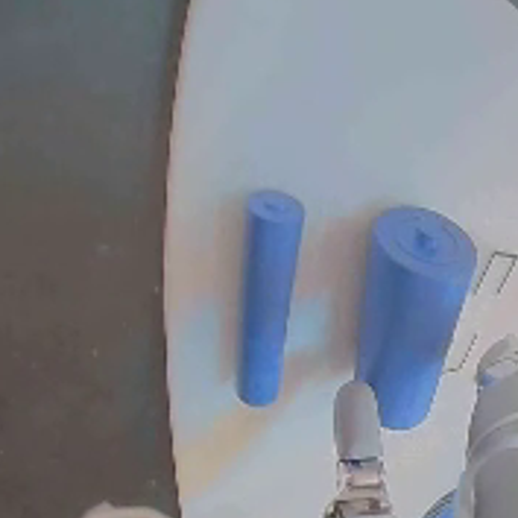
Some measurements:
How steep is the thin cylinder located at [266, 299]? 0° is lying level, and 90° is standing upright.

1 degree.

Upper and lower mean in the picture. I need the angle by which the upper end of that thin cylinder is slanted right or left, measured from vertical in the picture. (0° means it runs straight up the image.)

Right by 5 degrees.

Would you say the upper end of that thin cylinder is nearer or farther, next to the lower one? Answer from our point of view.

Nearer.

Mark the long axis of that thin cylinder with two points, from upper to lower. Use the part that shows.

[279, 191] and [259, 405]

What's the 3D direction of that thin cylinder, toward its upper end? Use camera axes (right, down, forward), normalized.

[0.08, -0.87, -0.48]

